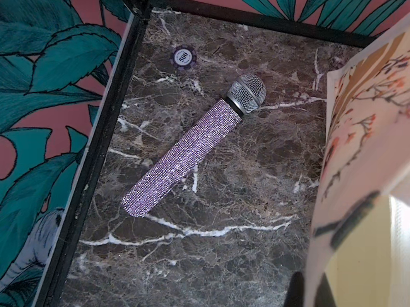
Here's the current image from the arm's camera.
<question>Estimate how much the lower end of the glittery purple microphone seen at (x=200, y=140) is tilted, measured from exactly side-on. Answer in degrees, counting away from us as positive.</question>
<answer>7</answer>
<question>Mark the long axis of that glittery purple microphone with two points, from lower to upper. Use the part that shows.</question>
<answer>(x=128, y=213) and (x=259, y=78)</answer>
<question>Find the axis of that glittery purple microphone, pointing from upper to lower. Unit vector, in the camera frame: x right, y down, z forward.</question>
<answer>(-0.68, 0.72, 0.13)</answer>
